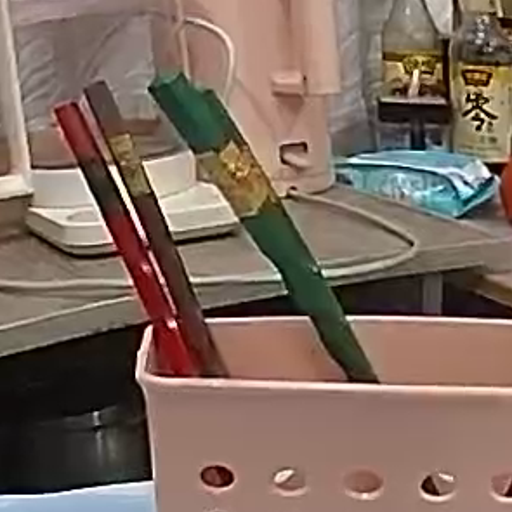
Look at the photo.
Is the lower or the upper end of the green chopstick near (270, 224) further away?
Lower
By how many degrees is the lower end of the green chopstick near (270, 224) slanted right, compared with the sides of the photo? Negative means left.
32
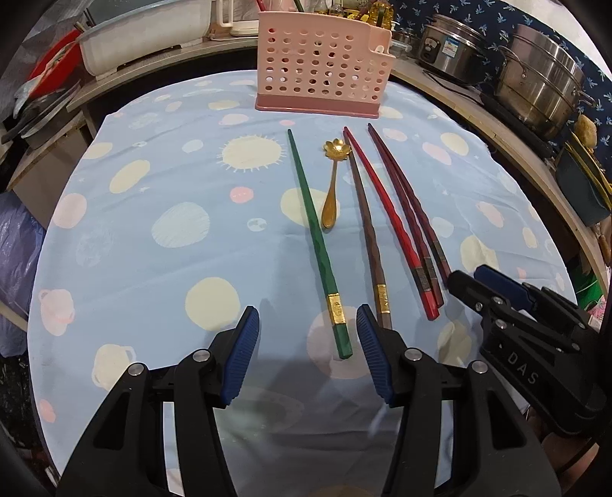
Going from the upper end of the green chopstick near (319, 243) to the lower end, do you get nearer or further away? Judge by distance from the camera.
Nearer
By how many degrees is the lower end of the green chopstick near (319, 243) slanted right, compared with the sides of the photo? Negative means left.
14
